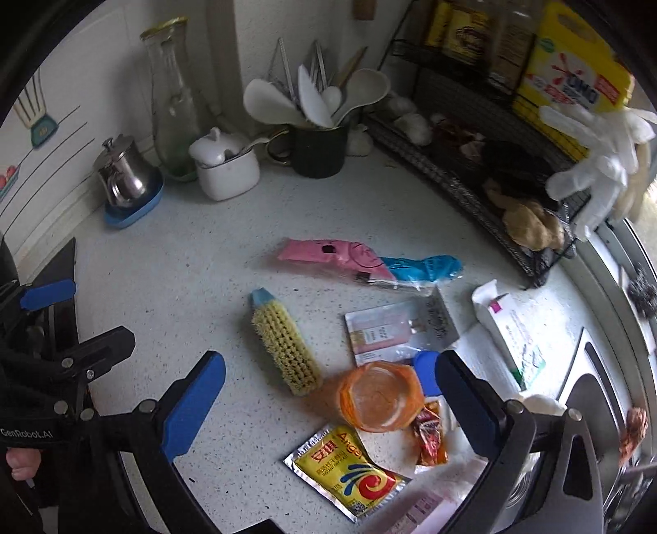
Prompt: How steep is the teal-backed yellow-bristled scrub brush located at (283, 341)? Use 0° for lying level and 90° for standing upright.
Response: 5 degrees

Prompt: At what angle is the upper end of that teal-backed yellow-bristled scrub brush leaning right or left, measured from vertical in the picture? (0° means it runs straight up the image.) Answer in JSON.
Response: {"direction": "left", "degrees": 29}

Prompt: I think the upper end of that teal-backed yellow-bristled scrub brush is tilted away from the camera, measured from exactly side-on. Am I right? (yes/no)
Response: yes

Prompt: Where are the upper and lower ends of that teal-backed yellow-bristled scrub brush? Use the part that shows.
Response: (256, 289) and (312, 391)

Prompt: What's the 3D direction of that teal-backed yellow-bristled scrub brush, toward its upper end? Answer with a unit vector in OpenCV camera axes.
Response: x=-0.51, y=-0.79, z=0.33

